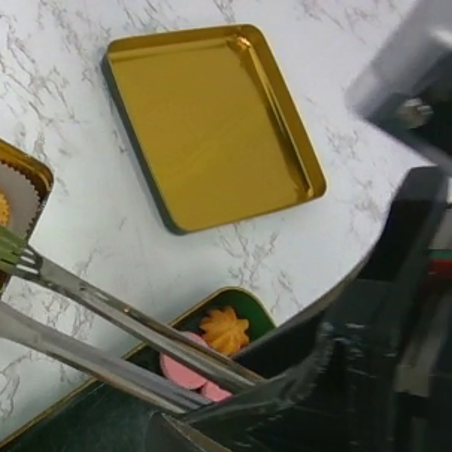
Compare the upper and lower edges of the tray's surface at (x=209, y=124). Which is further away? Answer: Upper.
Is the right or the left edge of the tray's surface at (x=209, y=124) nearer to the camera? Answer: Left.
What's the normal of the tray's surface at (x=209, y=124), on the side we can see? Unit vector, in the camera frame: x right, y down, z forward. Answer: (0.61, -0.37, -0.70)
